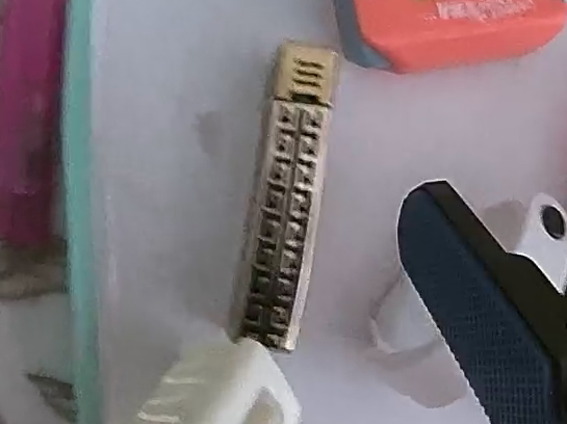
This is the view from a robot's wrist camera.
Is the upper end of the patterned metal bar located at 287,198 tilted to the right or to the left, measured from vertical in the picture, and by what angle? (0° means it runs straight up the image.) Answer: right by 8 degrees
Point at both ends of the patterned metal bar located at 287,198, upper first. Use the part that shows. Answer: 306,44 and 261,349
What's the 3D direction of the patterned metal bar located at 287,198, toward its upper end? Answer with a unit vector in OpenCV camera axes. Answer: (0.13, -0.99, -0.01)
